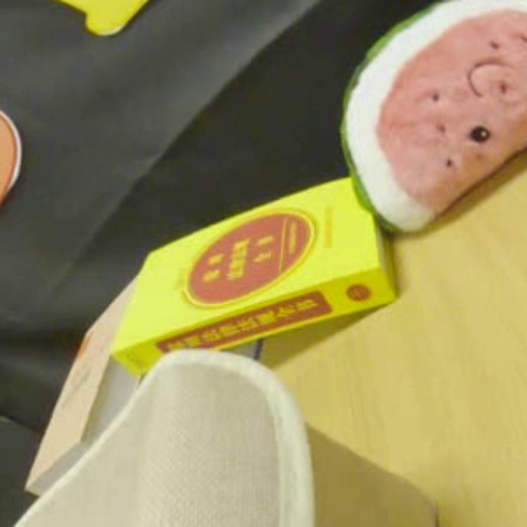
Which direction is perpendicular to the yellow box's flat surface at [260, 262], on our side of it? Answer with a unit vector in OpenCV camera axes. (-0.49, -0.69, -0.53)
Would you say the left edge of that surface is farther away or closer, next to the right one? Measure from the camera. Farther away
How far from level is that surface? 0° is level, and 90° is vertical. 23 degrees
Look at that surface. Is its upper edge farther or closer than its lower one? Farther
